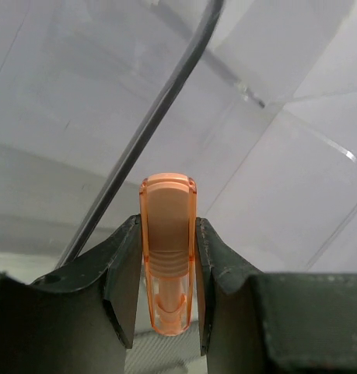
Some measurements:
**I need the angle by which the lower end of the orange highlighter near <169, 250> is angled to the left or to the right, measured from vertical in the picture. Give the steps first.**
Ends: lower <170, 335>; upper <168, 173>
Result: Right by 1°

